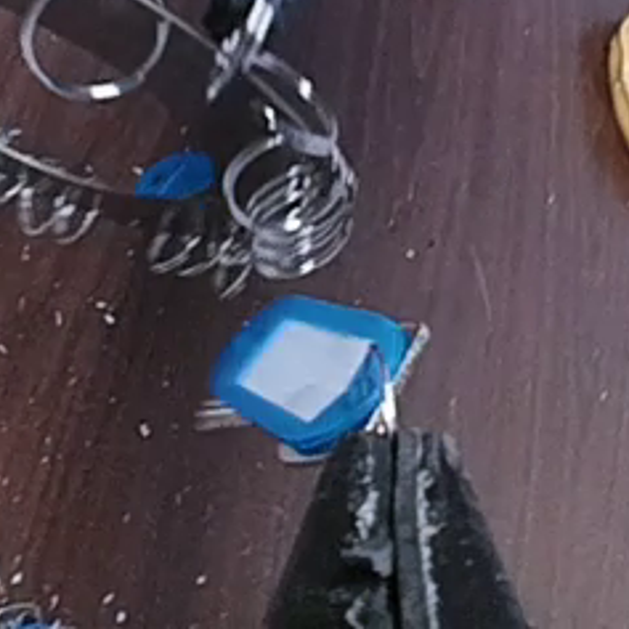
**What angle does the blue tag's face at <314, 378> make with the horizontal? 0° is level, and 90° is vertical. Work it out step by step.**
Normal (right, down, forward): x=-0.20, y=-0.64, z=-0.74
Up: x=0.64, y=-0.13, z=-0.76
Result: 59°

